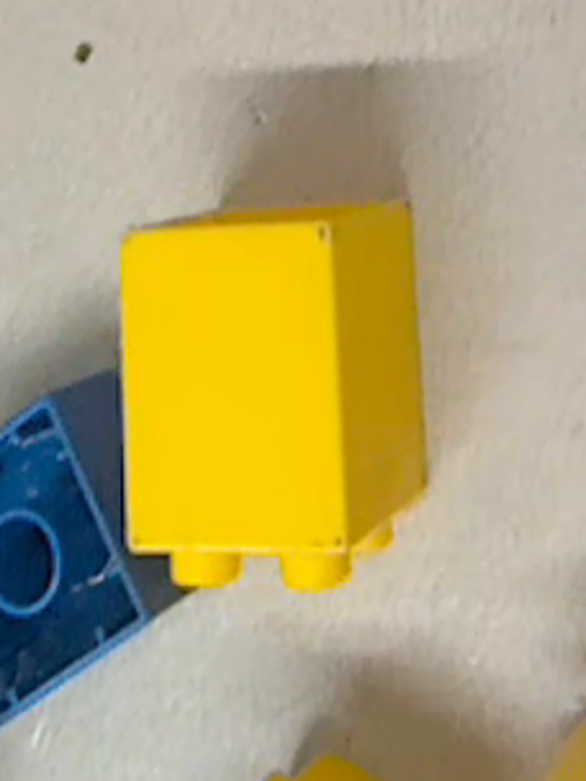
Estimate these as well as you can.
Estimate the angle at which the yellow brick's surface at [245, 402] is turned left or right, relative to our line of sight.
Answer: 24° left
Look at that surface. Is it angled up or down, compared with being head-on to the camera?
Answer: Down
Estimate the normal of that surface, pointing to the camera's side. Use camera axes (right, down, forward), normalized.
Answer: x=-0.38, y=0.18, z=-0.91
